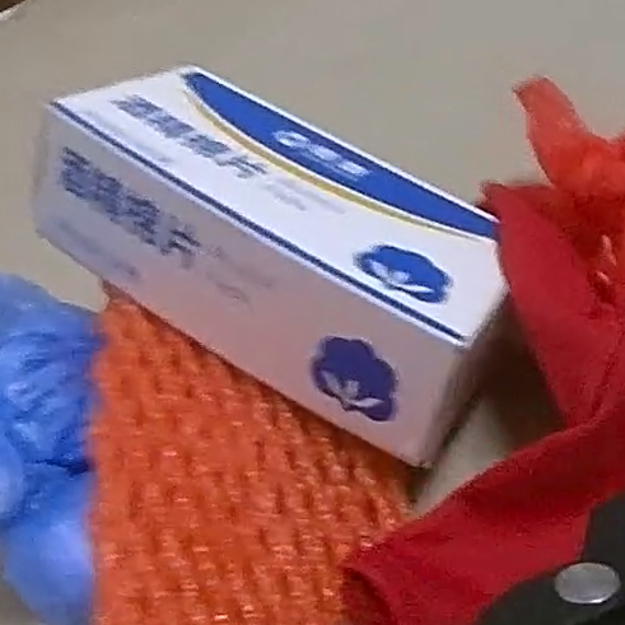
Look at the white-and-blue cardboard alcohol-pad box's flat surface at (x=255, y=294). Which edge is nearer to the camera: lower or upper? Upper.
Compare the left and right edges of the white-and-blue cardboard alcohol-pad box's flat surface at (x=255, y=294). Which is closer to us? Right.
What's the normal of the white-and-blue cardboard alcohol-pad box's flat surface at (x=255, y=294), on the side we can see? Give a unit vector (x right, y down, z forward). [-0.45, 0.41, -0.79]
